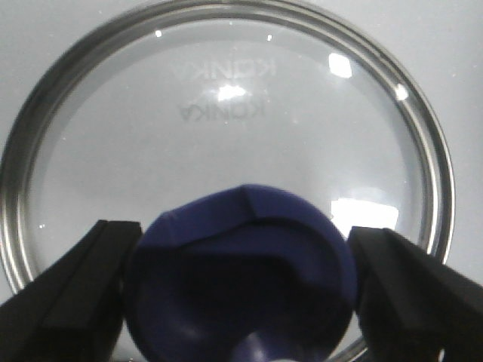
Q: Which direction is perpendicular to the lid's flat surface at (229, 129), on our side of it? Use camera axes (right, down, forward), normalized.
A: [0.06, 0.23, -0.97]
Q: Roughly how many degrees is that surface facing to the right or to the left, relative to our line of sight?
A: 2 degrees right.
